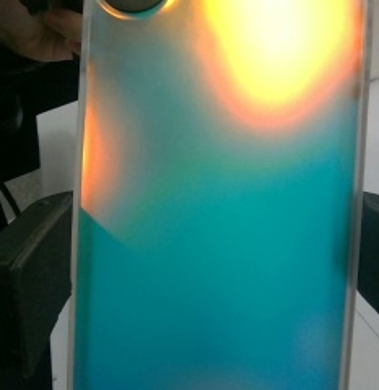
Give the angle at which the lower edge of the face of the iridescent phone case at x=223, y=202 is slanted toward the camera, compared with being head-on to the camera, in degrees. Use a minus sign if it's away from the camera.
-5
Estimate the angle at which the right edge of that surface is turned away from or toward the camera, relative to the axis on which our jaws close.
toward by 1 degree
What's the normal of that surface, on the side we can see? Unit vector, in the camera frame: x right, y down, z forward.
[0.02, 0.06, -1.00]
